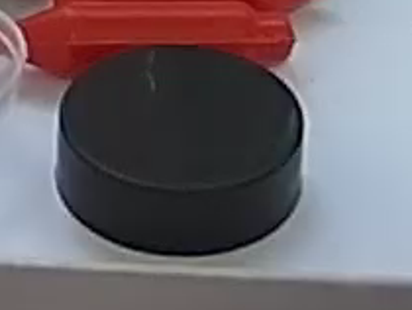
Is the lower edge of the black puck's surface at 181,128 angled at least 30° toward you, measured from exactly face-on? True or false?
True.
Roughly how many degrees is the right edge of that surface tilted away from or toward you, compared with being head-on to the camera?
Toward by 2°.
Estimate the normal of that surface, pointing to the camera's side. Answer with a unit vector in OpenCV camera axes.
x=-0.01, y=-0.76, z=-0.65
